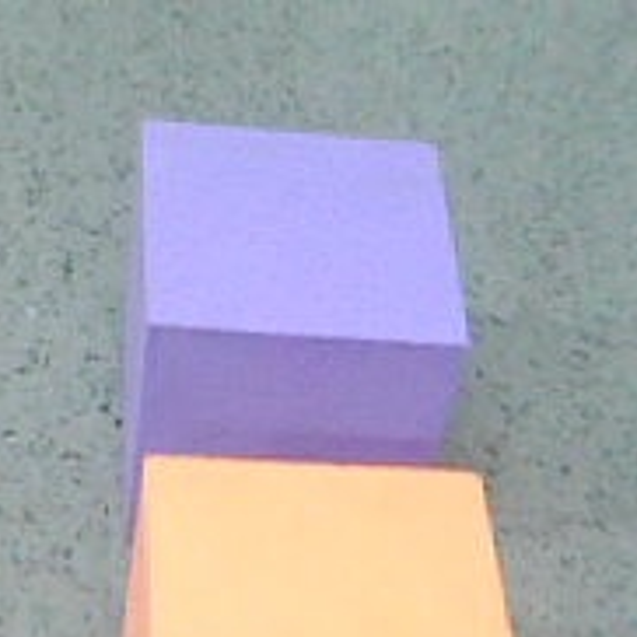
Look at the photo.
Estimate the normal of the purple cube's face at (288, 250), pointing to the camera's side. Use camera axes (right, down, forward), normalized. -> (0.14, -0.76, -0.64)
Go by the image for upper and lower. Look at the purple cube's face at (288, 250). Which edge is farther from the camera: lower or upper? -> upper
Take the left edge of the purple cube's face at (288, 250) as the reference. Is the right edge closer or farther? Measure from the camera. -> farther
